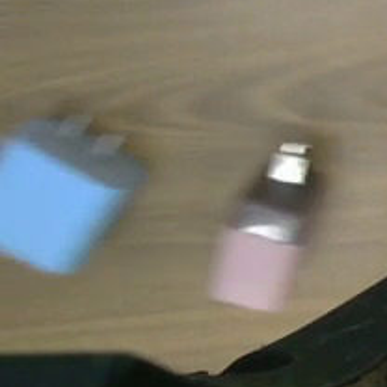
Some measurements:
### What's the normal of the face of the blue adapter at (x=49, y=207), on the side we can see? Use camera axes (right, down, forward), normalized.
x=-0.30, y=0.35, z=-0.89

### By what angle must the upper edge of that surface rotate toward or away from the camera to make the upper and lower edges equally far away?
turn it 23° away from the camera

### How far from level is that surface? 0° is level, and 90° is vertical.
2°

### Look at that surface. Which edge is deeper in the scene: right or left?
the left edge

